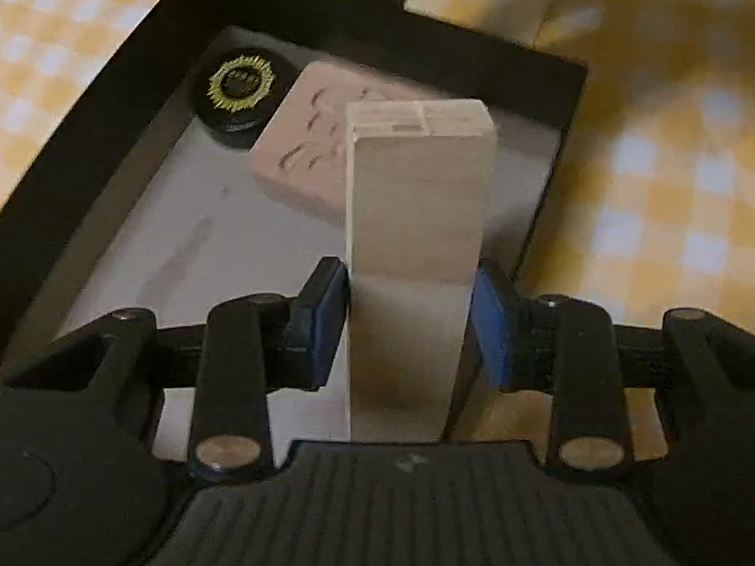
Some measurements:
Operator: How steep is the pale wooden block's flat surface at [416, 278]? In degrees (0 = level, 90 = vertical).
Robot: 55 deg
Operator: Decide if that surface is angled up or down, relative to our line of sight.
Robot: down
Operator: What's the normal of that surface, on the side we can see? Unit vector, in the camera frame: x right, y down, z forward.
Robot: x=-0.01, y=0.62, z=-0.79
